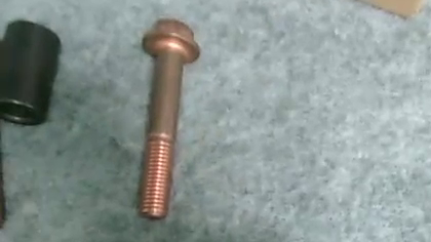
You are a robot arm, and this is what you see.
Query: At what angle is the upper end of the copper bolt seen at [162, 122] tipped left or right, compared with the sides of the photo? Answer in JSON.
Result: {"direction": "right", "degrees": 7}
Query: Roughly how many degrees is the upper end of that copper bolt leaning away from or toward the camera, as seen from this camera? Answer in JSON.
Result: {"direction": "away", "degrees": 23}
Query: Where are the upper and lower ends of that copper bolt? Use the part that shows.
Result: [174, 20] and [151, 218]
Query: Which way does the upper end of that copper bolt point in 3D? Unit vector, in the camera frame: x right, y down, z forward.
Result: x=0.11, y=-0.91, z=0.39
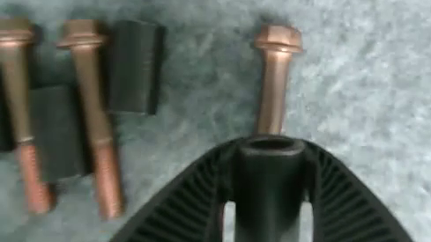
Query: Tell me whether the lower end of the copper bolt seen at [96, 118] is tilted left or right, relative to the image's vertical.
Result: Right.
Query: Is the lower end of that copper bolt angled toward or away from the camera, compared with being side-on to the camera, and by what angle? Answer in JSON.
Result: {"direction": "away", "degrees": 6}
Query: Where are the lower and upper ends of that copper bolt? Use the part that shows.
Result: [115, 217] and [78, 19]
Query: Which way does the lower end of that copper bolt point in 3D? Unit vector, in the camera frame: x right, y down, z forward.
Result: x=0.17, y=0.97, z=0.15
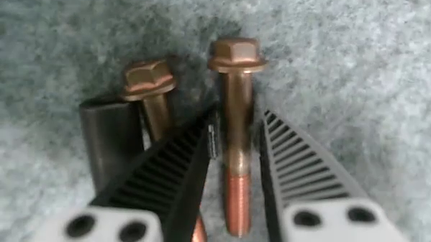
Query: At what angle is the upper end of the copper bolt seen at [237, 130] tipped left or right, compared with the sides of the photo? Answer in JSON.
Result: {"direction": "none", "degrees": 0}
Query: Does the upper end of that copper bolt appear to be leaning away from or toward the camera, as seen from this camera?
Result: Toward.
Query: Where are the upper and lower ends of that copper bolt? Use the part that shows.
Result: [236, 37] and [238, 236]
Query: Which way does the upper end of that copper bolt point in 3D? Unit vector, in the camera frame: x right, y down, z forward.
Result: x=-0.03, y=-0.91, z=-0.41
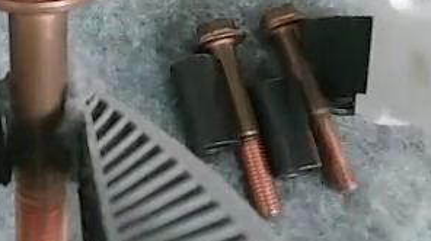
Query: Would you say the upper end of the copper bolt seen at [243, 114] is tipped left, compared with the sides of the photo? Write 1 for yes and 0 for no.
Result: 1
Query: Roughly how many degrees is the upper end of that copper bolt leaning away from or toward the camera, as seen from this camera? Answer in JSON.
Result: {"direction": "away", "degrees": 9}
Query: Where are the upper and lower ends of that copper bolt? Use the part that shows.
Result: [216, 19] and [271, 217]
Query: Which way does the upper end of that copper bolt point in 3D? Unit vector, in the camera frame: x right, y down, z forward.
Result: x=-0.22, y=-0.96, z=0.15
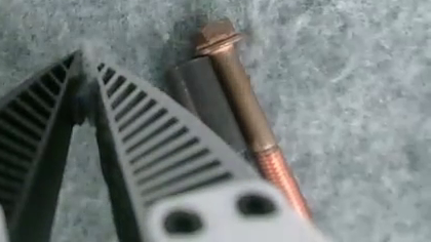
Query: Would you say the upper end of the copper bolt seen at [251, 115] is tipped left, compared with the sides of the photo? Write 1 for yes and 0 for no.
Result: 1
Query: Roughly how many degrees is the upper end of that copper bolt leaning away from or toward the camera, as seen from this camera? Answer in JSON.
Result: {"direction": "toward", "degrees": 11}
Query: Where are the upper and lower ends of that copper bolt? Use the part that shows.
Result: [208, 24] and [301, 221]
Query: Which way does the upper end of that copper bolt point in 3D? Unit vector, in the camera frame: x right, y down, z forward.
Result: x=-0.39, y=-0.90, z=-0.17
